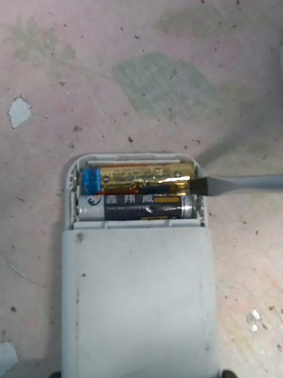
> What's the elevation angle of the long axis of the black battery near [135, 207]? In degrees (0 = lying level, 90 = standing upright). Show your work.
Ends: right [193, 205]; left [77, 209]
Axis, left to right (right, down, forward): [1.00, -0.03, 0.04]
Up: [0.07, -0.30, -0.95]
Result: 2°
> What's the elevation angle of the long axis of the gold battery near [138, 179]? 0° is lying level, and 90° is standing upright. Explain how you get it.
Ends: right [195, 179]; left [81, 180]
Axis, left to right (right, down, forward): [1.00, -0.01, 0.08]
Up: [0.07, -0.30, -0.95]
Result: 0°
